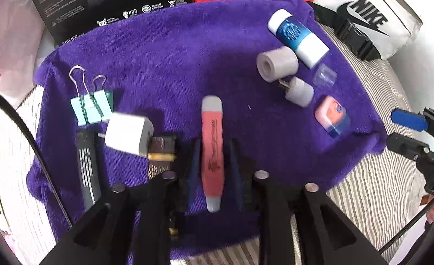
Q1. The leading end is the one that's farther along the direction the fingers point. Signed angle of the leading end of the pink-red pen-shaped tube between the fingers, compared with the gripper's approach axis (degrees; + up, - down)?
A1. 51

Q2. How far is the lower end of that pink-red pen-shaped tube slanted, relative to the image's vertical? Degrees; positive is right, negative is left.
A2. 1

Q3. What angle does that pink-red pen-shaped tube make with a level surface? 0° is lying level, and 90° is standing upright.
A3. 2°.

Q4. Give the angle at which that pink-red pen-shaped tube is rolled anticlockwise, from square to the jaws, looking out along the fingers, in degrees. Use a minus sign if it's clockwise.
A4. 1

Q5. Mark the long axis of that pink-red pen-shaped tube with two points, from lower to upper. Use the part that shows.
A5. (213, 212) and (211, 95)

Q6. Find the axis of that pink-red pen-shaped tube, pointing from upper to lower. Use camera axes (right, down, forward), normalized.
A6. x=0.02, y=0.97, z=-0.22

